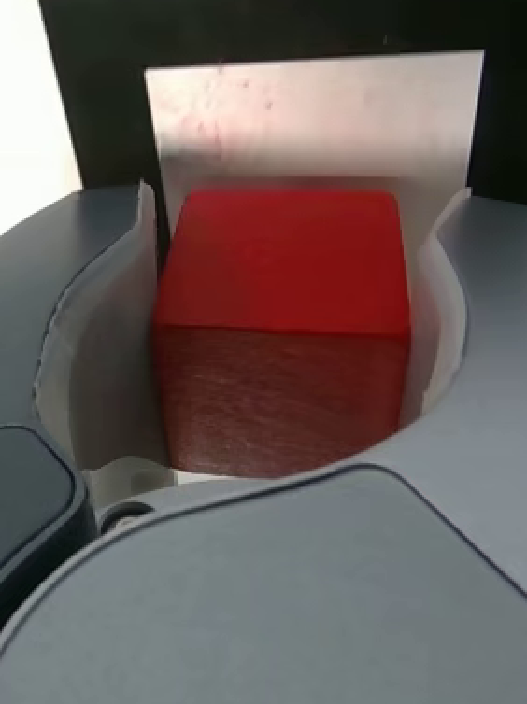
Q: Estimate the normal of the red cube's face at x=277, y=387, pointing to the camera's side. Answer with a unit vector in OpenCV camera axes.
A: x=-0.08, y=0.65, z=-0.76
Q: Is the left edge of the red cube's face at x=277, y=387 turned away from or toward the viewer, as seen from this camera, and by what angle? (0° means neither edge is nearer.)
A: 5° away.
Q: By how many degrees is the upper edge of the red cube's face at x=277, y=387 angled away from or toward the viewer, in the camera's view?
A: 43° toward.
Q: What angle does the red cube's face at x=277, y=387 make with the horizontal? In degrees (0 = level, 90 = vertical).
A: 6°.
